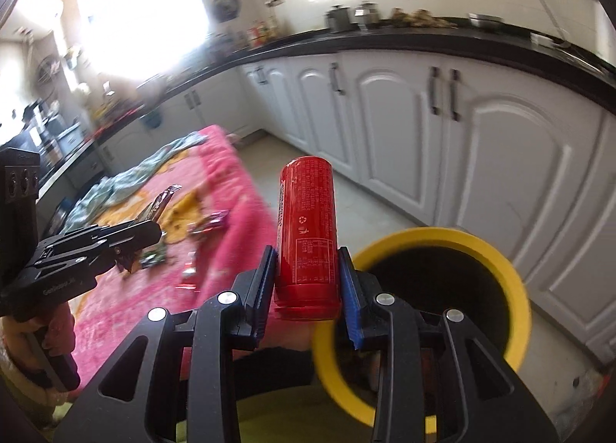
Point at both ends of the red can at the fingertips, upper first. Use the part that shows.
x=306, y=156 and x=306, y=320
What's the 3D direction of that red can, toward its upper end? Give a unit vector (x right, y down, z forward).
[0.00, -0.90, 0.44]
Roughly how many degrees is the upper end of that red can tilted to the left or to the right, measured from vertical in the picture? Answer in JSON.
{"direction": "none", "degrees": 0}
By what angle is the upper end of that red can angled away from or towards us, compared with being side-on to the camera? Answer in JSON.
{"direction": "away", "degrees": 25}
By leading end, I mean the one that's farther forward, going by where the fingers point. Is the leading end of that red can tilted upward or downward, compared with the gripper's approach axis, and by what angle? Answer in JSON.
{"direction": "up", "degrees": 43}
